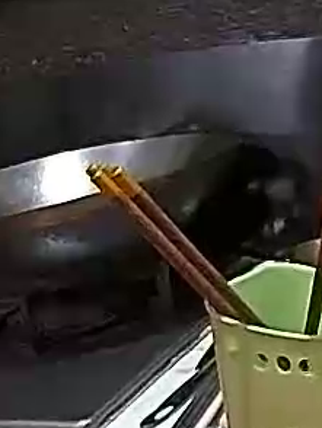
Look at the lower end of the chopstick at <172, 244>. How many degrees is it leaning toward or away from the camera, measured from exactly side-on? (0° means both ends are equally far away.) Away from the camera by 23°
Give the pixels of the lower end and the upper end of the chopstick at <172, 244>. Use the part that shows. <251, 330> and <94, 158>
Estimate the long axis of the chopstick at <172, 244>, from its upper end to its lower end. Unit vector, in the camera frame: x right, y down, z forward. (0.63, 0.69, 0.35)
